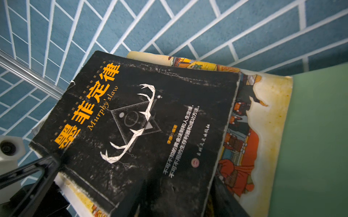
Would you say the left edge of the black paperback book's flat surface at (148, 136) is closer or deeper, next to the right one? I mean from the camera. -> Deeper.
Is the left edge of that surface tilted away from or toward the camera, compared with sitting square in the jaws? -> Away from the camera.
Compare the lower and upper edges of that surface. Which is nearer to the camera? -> The lower edge.
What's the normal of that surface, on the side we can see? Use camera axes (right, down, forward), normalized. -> x=-0.29, y=-0.53, z=-0.80
